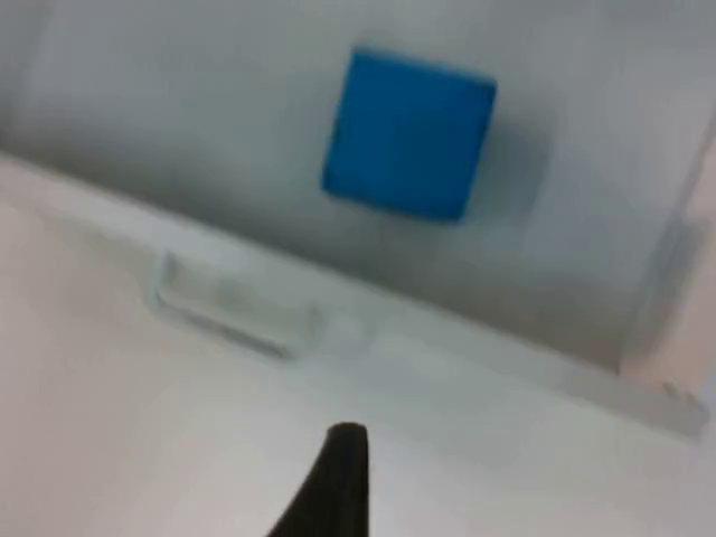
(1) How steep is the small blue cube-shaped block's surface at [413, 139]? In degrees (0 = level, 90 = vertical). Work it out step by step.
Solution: Normal (right, down, forward): x=-0.13, y=0.06, z=-0.99
Up: x=0.02, y=-0.12, z=-0.99
Result: 14°
